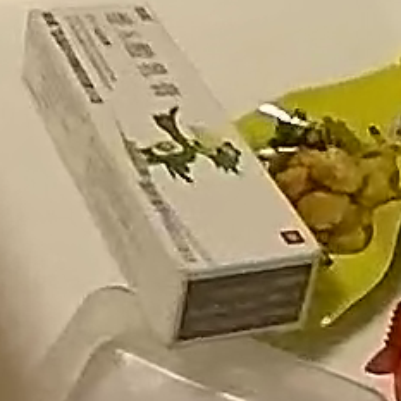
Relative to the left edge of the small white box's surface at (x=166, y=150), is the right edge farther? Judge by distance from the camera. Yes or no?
Yes.
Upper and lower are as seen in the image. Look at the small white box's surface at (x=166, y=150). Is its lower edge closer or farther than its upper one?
Closer.
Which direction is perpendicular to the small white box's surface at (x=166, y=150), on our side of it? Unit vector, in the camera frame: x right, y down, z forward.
(0.15, -0.79, -0.59)
